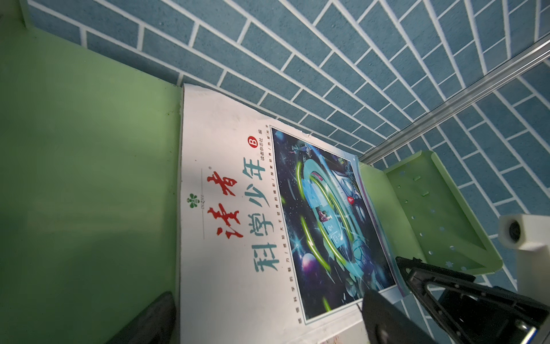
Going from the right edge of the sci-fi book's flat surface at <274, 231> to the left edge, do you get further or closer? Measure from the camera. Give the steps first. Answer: Normal (right, down, forward): (0.61, -0.48, -0.64)
Result: Closer.
